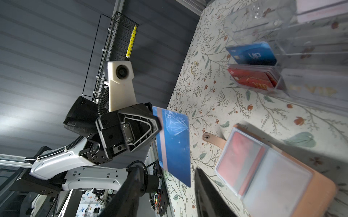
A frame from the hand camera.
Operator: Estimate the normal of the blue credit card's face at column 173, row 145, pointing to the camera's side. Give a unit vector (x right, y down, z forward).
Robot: x=-0.65, y=0.26, z=-0.71
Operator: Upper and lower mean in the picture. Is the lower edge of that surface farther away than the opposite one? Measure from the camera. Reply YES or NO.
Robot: YES
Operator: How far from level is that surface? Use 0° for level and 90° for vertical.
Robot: 39°
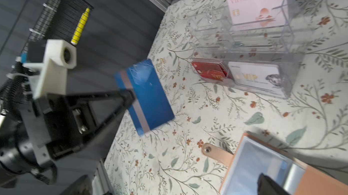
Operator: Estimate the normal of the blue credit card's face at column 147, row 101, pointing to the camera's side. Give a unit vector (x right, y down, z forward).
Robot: x=0.00, y=0.00, z=-1.00
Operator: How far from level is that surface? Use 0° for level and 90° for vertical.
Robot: 56°
